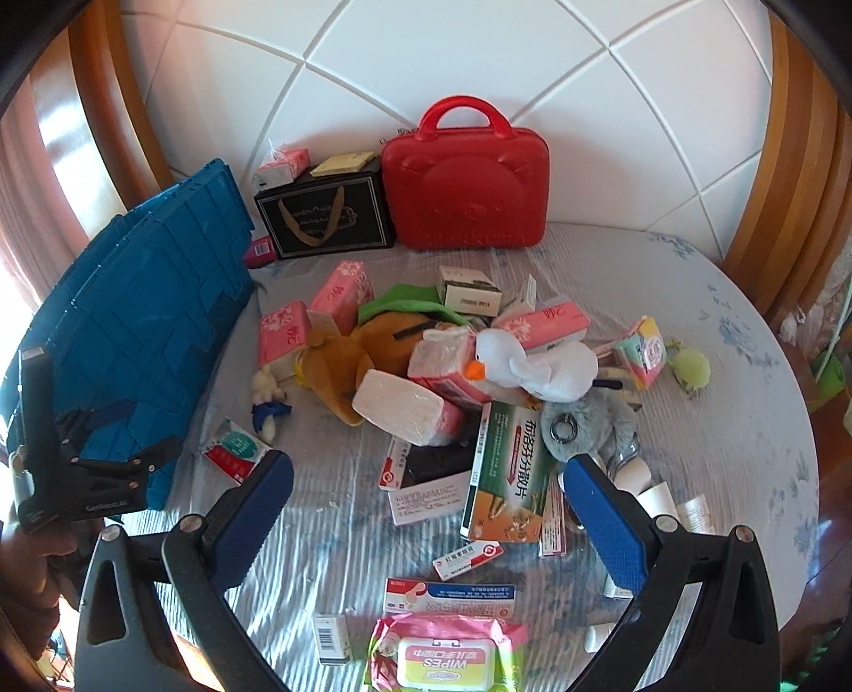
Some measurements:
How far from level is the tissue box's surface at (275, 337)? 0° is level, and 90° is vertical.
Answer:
4 degrees
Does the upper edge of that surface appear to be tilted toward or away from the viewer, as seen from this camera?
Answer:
Away from the viewer
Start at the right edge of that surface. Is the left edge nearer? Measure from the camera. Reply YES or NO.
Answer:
NO
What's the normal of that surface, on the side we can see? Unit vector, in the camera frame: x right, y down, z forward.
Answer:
x=-0.18, y=-0.61, z=-0.77
